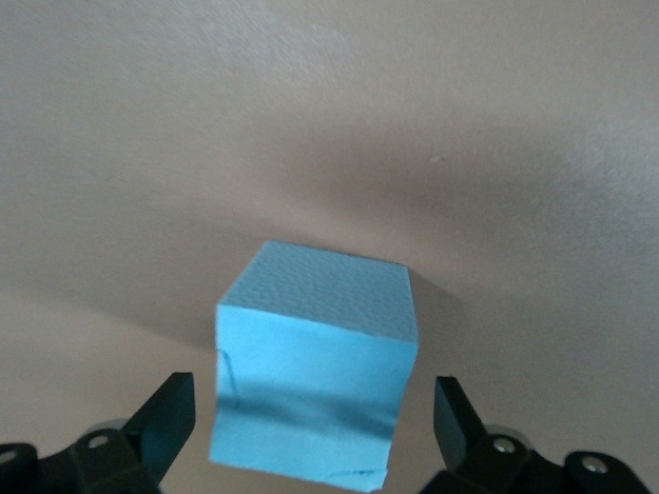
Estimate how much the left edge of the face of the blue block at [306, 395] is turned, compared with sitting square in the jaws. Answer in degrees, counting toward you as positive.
-5
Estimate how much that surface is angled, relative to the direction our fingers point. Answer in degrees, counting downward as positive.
11
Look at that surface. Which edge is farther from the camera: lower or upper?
the lower edge
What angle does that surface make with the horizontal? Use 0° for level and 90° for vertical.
2 deg
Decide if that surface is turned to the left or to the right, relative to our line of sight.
to the left
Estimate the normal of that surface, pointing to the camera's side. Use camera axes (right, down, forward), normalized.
x=-0.11, y=0.27, z=-0.96
